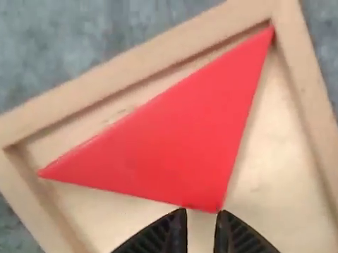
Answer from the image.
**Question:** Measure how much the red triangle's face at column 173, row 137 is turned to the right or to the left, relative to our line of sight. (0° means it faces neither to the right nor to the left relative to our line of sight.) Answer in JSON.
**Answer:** {"direction": "none", "degrees": 0}

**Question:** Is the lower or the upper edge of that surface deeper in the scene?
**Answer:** lower

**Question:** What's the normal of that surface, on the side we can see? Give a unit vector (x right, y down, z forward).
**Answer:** x=-0.02, y=0.25, z=-0.97

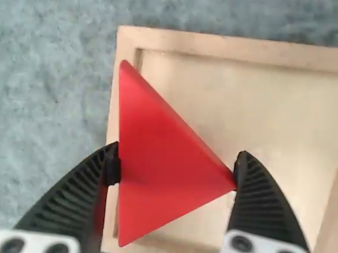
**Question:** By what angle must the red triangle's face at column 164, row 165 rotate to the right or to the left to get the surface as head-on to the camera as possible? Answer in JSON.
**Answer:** {"turn": "right", "degrees": 9}

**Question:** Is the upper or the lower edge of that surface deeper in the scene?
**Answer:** lower

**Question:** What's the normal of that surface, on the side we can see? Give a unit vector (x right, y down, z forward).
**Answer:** x=-0.11, y=0.42, z=-0.90

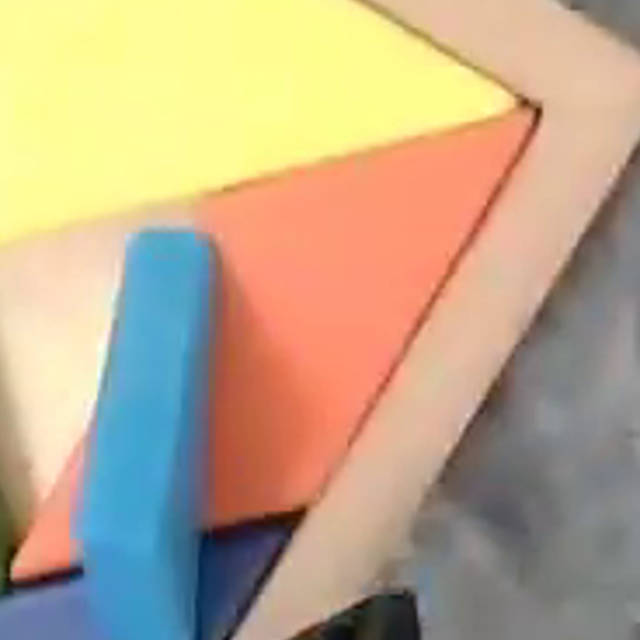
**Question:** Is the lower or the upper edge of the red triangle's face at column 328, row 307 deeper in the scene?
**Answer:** lower

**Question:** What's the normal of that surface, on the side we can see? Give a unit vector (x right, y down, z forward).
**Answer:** x=-0.10, y=0.21, z=-0.97

